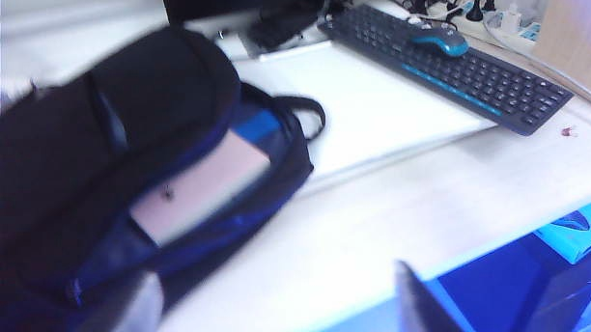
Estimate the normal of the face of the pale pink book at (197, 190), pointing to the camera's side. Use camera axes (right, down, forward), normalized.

(-0.05, -0.70, -0.71)

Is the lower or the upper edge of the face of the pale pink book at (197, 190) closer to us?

Lower

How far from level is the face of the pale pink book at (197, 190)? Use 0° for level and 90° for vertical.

1°

